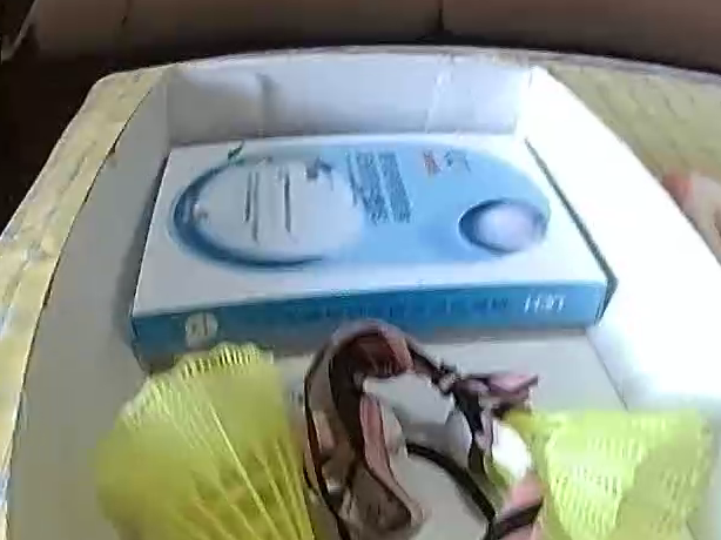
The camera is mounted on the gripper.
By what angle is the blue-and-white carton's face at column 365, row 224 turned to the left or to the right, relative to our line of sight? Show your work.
Normal (right, down, forward): (0.04, -0.80, -0.60)
Result: 5° right

